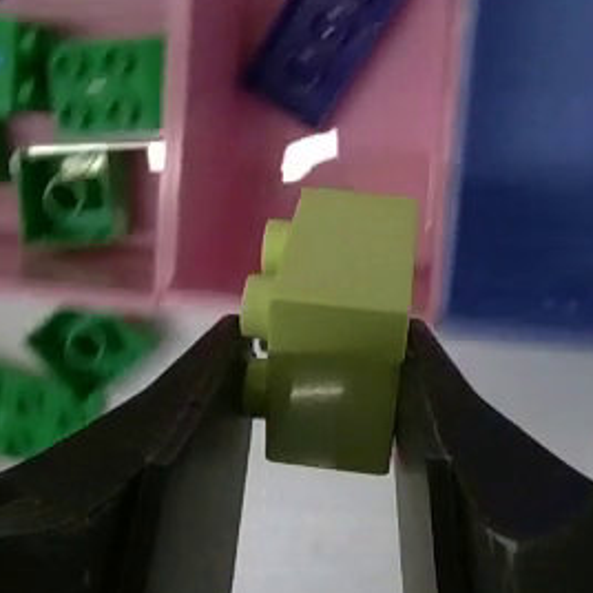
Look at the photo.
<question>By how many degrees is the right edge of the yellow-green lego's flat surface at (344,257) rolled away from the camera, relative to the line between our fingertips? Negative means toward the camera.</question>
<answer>3</answer>
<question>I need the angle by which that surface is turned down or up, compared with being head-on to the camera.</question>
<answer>Up by 54 degrees</answer>
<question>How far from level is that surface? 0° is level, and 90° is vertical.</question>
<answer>63 degrees</answer>
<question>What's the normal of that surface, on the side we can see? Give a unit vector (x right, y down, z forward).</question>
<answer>x=0.02, y=-0.78, z=-0.62</answer>
